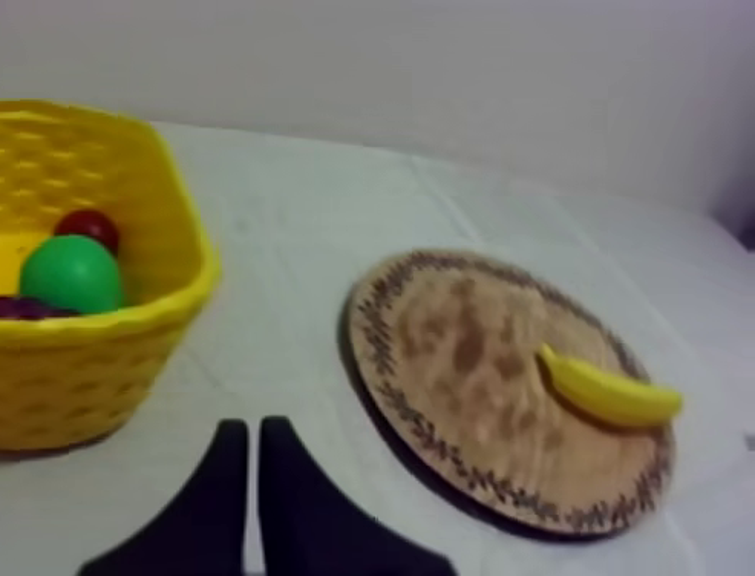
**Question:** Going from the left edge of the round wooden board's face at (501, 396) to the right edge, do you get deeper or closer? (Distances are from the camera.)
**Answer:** deeper

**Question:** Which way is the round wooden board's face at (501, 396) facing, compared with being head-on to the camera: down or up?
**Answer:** up

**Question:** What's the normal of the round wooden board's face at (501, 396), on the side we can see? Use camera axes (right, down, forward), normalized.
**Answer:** (0.28, -0.78, -0.56)

